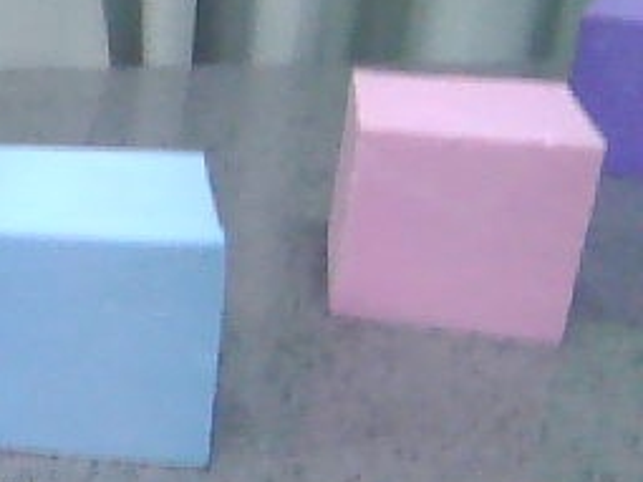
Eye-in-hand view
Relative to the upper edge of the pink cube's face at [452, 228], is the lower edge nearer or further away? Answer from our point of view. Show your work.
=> Normal (right, down, forward): (-0.01, 0.37, -0.93)
Result: Further away.
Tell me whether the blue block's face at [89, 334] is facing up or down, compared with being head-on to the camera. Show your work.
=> Normal (right, down, forward): (0.14, 0.38, -0.92)
Result: Down.
